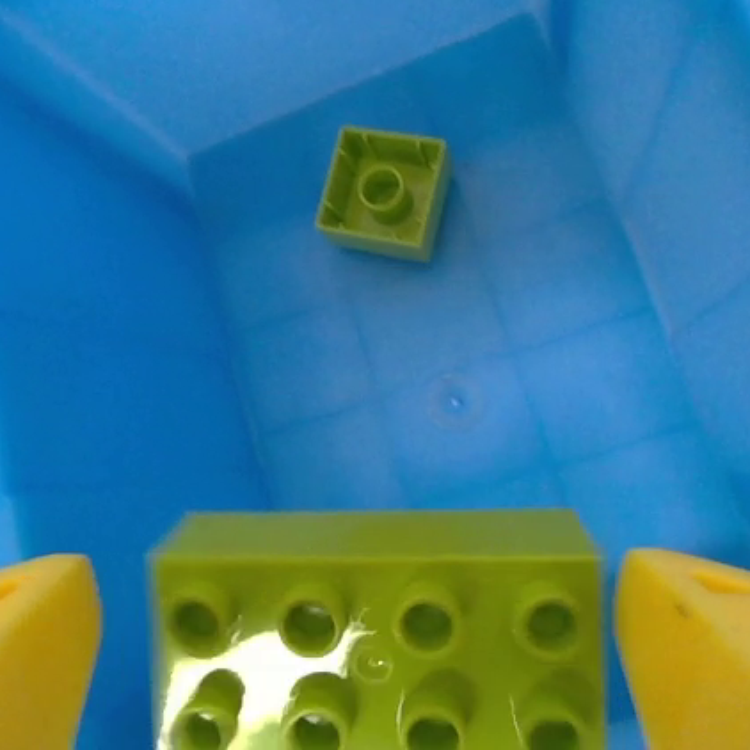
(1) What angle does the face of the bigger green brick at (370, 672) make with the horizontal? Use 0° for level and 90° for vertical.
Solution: 16 degrees.
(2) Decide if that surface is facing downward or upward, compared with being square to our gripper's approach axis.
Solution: Up.
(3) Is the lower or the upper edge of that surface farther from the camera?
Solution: Lower.
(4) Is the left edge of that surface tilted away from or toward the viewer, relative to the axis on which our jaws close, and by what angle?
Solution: 5 degrees away.
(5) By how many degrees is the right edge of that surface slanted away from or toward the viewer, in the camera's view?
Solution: 4 degrees toward.
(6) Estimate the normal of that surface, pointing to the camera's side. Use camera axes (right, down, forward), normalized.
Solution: x=-0.05, y=0.15, z=-0.99
